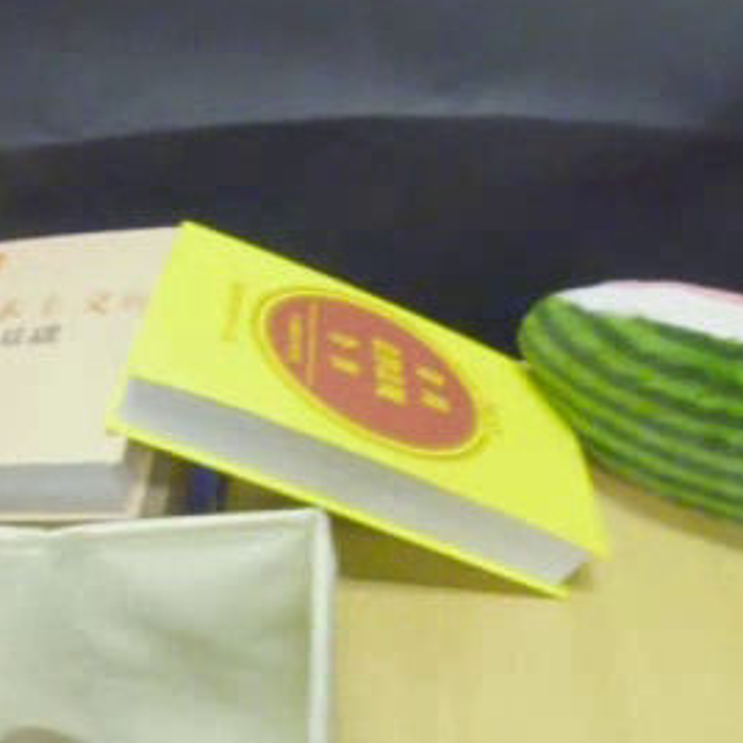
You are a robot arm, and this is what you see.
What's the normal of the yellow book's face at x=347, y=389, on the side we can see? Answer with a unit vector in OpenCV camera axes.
[0.49, -0.73, -0.48]
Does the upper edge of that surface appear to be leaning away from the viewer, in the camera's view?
yes
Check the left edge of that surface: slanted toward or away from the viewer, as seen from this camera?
toward the viewer
